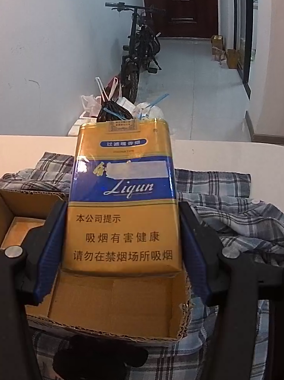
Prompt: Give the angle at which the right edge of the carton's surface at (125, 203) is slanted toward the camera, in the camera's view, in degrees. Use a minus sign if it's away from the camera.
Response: 4

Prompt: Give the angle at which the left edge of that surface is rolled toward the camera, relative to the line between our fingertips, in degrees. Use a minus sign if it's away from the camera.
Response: -6

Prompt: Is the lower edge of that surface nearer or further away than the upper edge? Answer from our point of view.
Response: nearer

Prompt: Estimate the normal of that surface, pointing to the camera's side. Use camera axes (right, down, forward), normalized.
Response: x=-0.01, y=-0.46, z=-0.89

